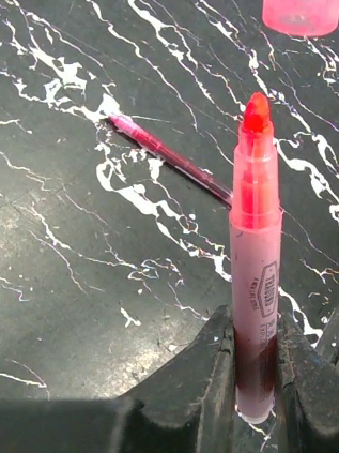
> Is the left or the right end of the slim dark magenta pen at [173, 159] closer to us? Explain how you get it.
Ends: left [108, 114]; right [233, 200]
Axis, right to left (right, down, forward): [-0.83, -0.52, -0.22]
Result: Left.
